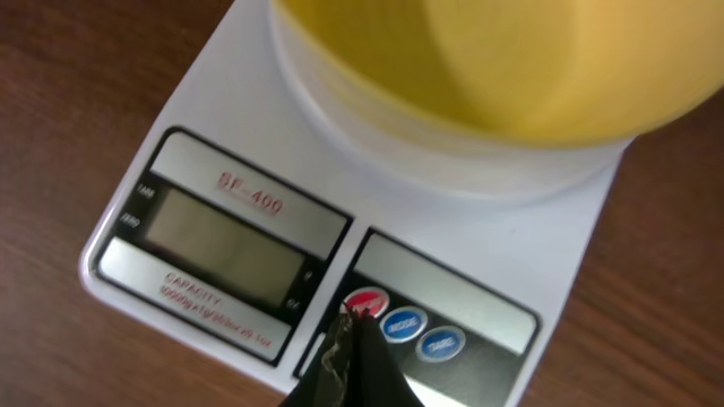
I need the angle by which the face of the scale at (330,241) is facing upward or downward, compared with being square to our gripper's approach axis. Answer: upward by 29°
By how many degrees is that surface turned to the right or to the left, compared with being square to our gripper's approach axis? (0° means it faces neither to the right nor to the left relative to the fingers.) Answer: to the right by 4°
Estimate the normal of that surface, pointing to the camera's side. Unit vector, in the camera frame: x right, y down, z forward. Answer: [0.06, -0.05, -1.00]
